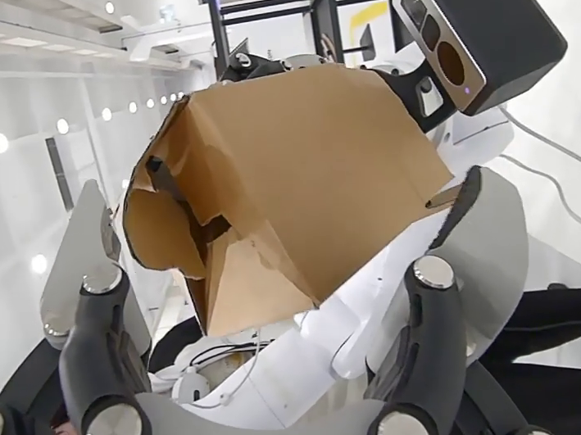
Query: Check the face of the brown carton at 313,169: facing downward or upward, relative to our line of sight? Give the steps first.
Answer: Normal (right, down, forward): (0.47, -0.35, -0.81)
Result: up
